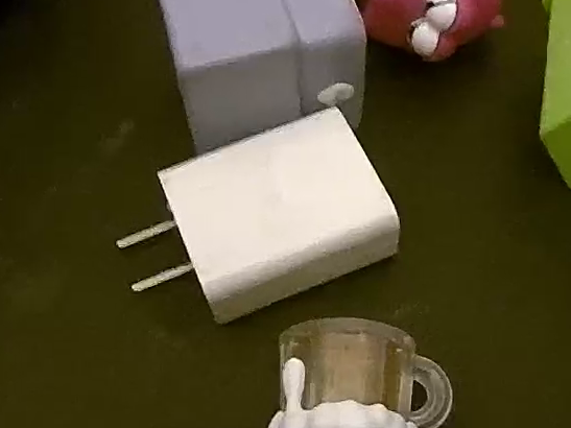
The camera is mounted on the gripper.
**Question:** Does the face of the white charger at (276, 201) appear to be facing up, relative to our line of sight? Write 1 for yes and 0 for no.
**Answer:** 1

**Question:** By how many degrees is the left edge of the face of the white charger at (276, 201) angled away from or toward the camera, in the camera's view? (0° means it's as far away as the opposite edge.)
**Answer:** Away by 4 deg.

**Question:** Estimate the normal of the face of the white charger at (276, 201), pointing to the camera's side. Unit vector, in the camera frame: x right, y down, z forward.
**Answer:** (-0.05, -0.43, -0.90)

